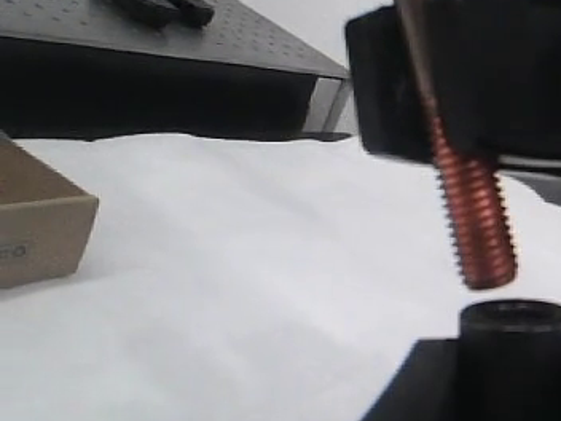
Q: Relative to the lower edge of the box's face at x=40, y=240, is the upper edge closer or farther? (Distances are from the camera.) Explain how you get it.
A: Normal (right, down, forward): x=0.72, y=0.46, z=-0.51
Result: Closer
